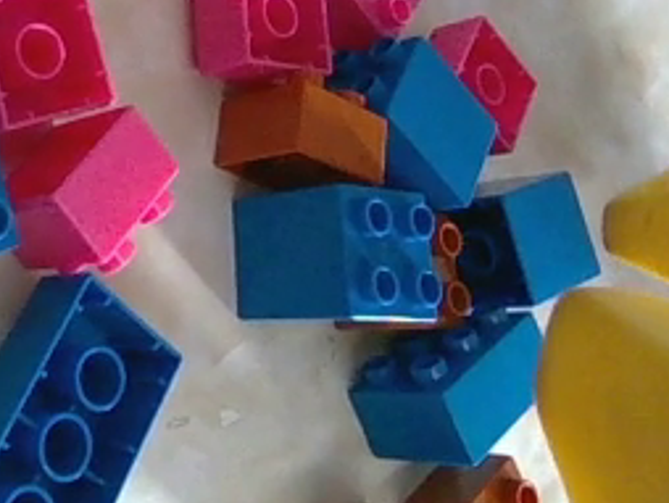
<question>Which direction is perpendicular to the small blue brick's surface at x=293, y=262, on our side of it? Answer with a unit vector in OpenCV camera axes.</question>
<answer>[-0.69, -0.02, -0.73]</answer>
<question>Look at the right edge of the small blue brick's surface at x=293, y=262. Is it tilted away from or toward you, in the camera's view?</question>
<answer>toward me</answer>
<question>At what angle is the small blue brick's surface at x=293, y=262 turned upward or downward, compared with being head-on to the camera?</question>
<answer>1° upward</answer>
